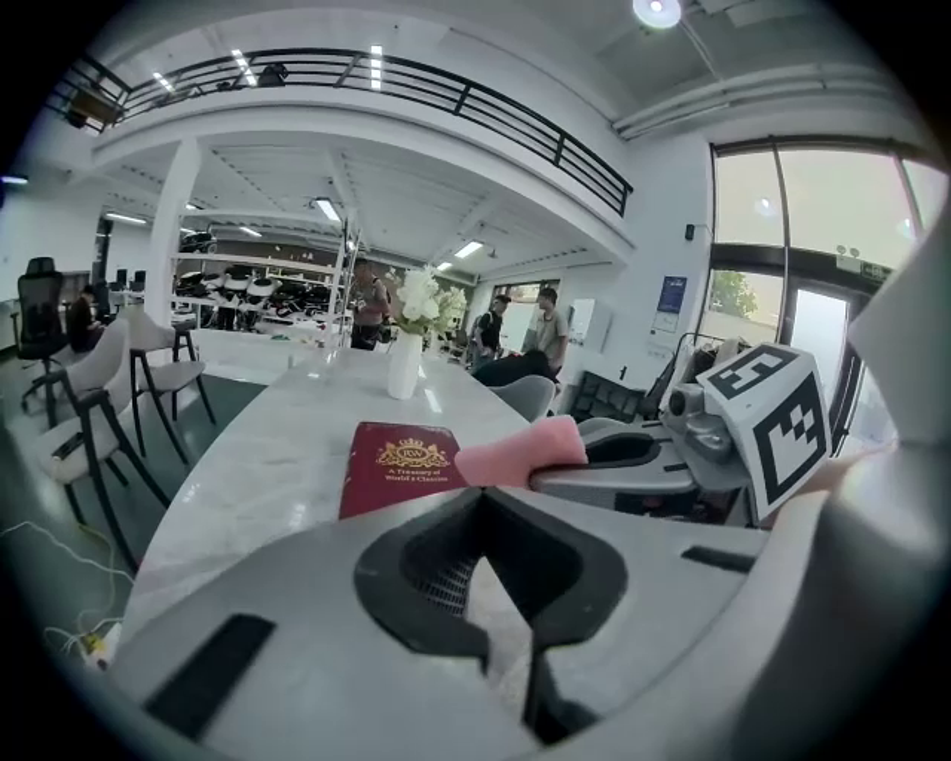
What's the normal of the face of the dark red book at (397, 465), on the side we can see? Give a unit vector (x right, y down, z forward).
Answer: [0.24, -0.94, -0.26]
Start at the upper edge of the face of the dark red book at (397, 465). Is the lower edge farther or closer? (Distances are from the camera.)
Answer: Closer.
